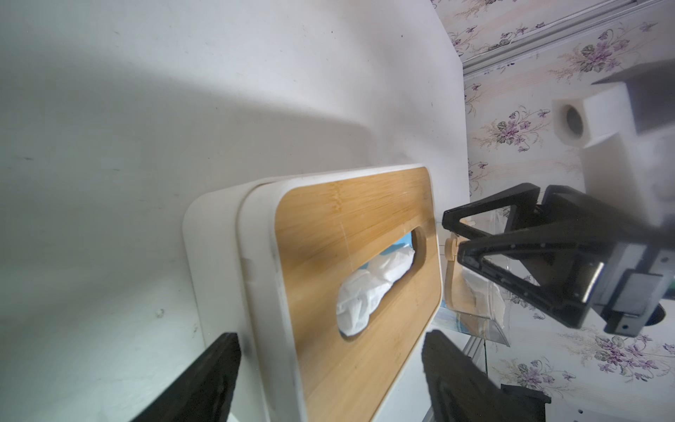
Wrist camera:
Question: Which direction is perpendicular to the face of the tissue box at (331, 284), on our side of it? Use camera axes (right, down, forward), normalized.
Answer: (0.79, -0.05, -0.61)

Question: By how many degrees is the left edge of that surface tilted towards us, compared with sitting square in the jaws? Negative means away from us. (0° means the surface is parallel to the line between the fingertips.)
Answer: 51

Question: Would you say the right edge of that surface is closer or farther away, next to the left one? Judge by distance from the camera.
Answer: farther away

